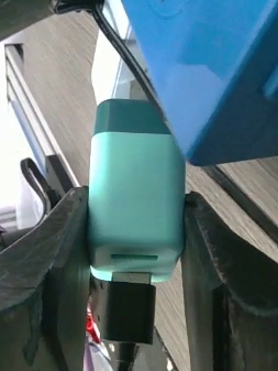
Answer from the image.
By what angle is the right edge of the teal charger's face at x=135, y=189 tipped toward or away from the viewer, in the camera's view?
away from the viewer by 3°
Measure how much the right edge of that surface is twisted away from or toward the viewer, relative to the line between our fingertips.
away from the viewer by 4°
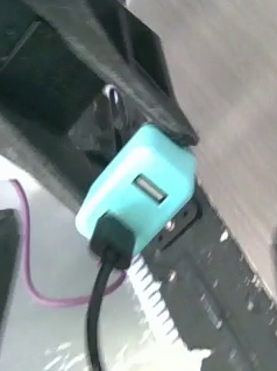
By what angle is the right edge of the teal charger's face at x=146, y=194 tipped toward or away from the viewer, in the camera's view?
toward the viewer by 7°
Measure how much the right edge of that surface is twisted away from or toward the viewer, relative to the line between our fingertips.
toward the viewer by 6°
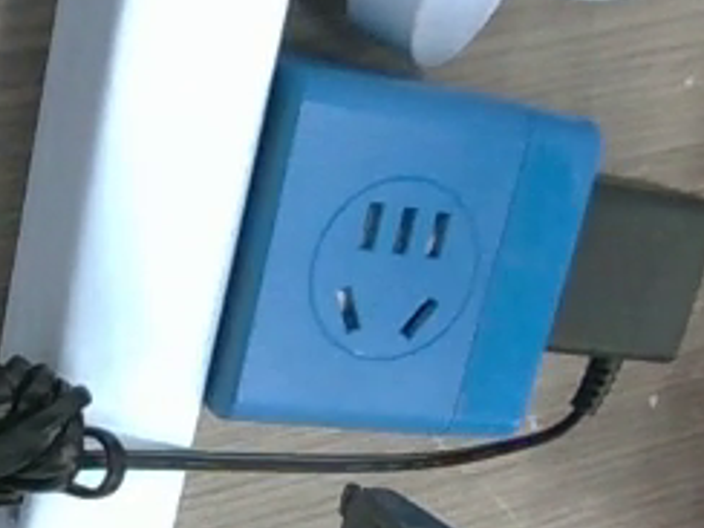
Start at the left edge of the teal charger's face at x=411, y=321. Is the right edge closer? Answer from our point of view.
nope
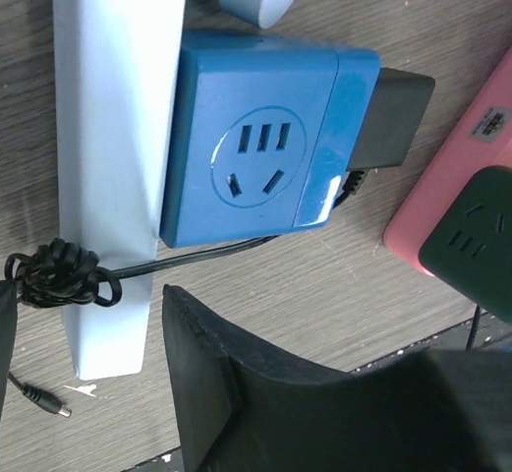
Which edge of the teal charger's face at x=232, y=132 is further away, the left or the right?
the right edge
